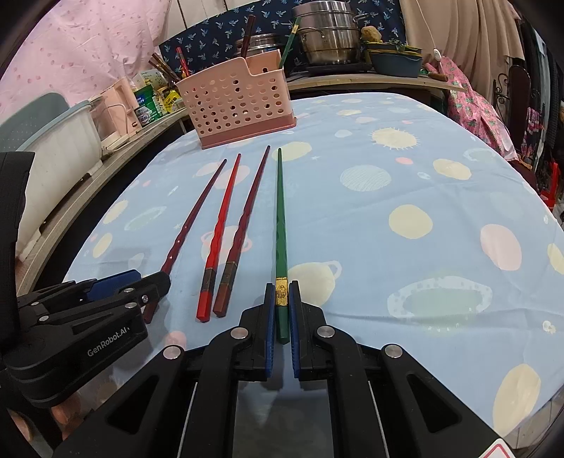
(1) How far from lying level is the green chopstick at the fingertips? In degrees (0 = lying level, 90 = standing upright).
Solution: 2°.
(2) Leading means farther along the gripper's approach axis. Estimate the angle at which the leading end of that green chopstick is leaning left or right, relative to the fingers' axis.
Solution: Left by 1°.
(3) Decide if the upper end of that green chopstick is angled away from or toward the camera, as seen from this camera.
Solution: Away.
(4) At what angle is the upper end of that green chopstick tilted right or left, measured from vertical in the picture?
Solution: Left by 1°.
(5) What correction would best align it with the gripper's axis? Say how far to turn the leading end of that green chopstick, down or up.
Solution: Turn it down by 29°.
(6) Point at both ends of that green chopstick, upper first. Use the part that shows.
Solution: x=279, y=148 and x=282, y=344
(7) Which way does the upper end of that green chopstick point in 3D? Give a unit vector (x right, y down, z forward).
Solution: (-0.01, -0.67, 0.74)
